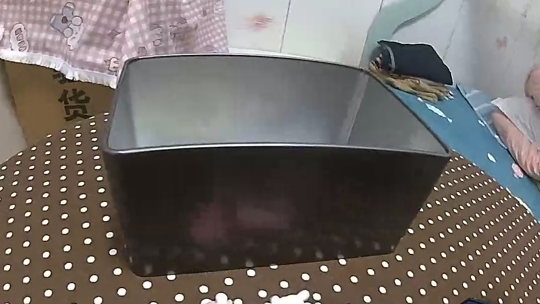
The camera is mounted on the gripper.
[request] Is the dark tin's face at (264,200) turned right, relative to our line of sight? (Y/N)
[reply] Y
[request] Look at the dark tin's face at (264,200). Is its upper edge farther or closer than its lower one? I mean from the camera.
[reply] closer
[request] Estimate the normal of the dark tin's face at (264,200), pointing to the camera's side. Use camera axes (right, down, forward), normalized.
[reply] x=0.25, y=0.58, z=-0.78
